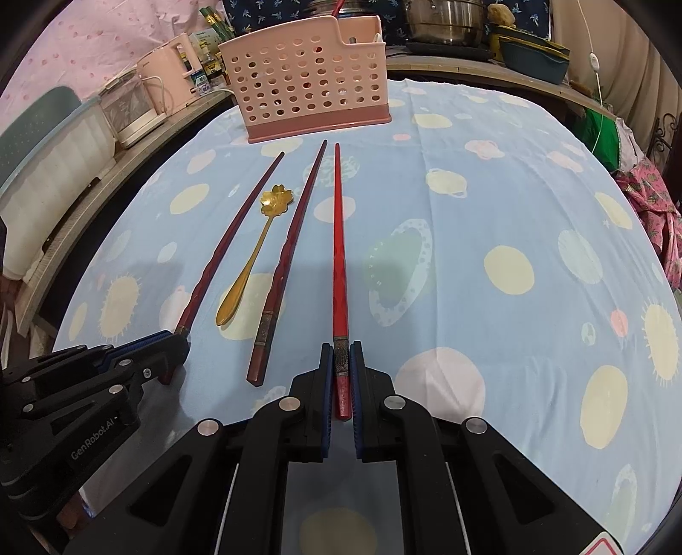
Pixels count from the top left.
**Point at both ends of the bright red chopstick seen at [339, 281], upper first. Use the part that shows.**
[337, 143] and [342, 420]

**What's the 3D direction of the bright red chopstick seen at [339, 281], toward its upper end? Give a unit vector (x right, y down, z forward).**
[-0.02, -0.79, 0.61]

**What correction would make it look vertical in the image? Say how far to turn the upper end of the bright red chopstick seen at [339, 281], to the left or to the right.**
Turn it 1 deg right.

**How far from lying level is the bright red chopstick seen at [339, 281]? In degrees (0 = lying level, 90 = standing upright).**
2 deg.

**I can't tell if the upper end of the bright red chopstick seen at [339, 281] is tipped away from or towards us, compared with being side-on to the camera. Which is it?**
Away.

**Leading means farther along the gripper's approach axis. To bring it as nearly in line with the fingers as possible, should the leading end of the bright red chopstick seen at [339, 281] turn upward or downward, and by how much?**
Turn it 40 deg down.

